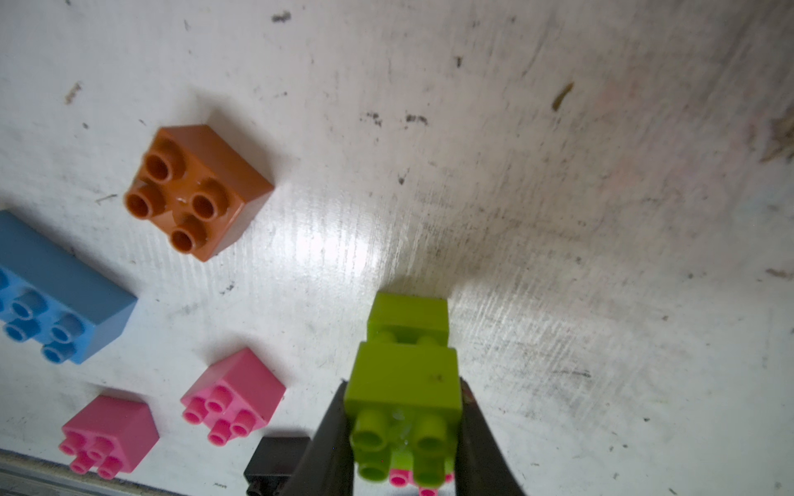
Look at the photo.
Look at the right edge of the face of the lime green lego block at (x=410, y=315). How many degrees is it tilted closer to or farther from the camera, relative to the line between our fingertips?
5 deg farther from the camera.
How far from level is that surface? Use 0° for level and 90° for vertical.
90 deg.
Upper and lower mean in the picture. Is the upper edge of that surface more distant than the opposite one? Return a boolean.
True
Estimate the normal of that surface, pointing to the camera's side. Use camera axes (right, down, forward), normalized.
x=0.09, y=-0.91, z=-0.40
